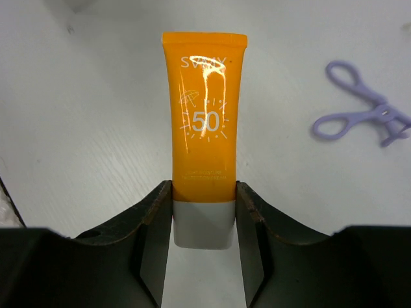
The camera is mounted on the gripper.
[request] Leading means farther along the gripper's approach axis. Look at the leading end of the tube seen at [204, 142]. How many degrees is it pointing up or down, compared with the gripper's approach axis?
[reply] 44° up
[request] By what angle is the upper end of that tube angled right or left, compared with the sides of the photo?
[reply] 1° right
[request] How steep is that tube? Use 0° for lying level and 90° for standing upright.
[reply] 9°
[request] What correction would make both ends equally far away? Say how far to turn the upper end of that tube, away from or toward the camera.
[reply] turn it 2° away from the camera
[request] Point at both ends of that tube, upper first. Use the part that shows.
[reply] [205, 32] and [203, 249]
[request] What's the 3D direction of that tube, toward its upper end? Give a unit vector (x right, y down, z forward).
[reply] (0.01, -1.00, -0.07)
